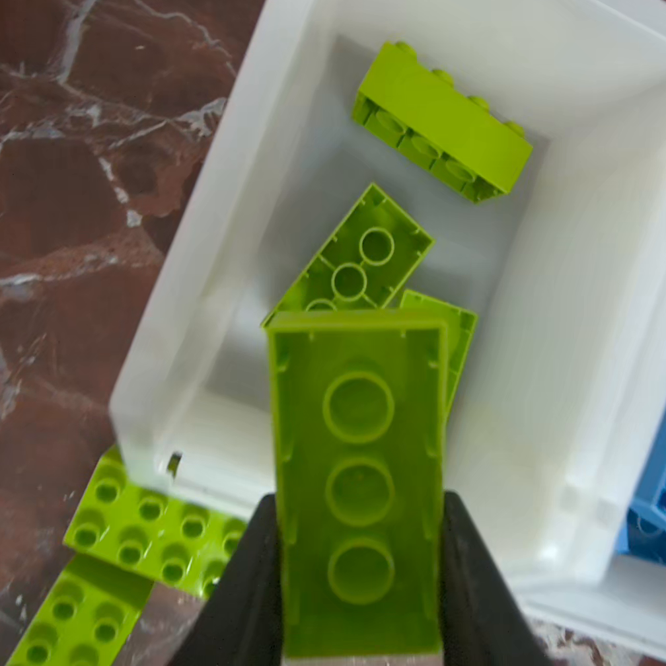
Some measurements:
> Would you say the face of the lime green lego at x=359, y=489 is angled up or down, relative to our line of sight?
down
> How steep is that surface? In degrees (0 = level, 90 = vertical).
7°
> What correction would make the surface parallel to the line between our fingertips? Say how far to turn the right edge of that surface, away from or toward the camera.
turn it 2° toward the camera
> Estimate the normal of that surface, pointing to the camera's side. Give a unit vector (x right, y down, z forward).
x=-0.02, y=0.08, z=-1.00
